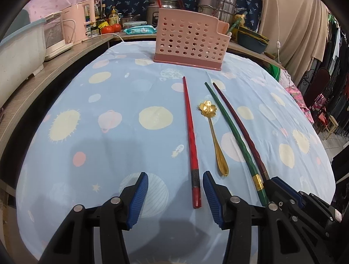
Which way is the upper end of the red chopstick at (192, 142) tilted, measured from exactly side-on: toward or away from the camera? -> Away from the camera
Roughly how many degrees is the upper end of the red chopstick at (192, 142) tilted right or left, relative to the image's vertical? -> 6 deg left
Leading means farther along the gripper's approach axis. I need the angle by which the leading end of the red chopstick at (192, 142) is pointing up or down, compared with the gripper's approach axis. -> 38 deg up
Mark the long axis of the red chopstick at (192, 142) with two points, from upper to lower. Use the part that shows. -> (183, 76) and (197, 208)
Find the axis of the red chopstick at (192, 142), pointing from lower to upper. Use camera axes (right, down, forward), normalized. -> x=-0.01, y=-0.77, z=0.64
